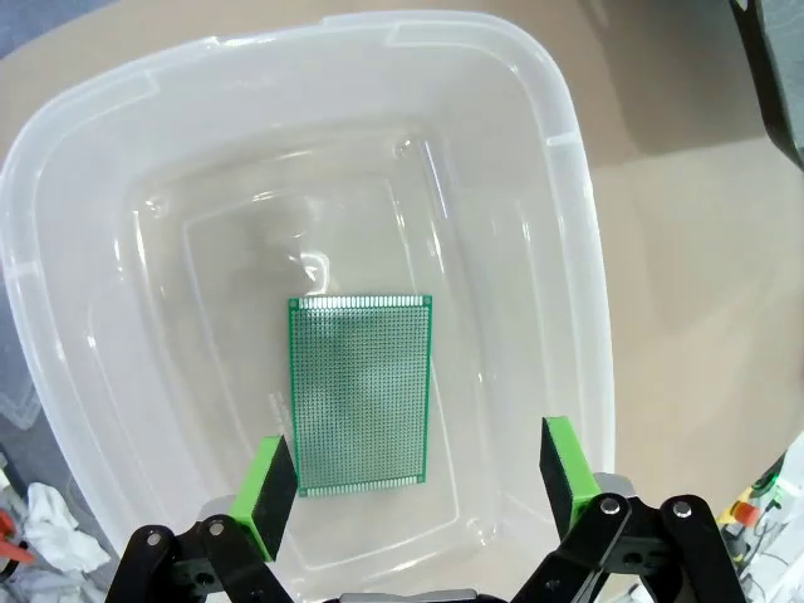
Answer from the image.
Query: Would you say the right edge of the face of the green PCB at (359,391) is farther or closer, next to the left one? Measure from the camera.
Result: Farther.
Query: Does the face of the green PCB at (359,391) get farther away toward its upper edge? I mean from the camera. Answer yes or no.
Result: No.
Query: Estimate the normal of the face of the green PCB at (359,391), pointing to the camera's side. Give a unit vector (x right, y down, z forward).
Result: (0.28, 0.15, -0.95)
